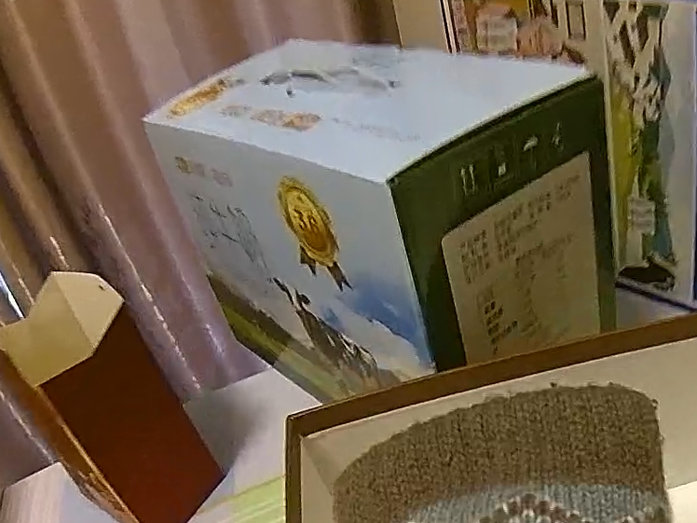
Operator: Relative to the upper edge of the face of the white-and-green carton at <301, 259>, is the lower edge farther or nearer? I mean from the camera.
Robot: Farther
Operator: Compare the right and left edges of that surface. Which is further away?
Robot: Left
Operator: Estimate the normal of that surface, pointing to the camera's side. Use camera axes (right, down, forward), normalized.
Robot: x=-0.77, y=0.50, z=-0.40
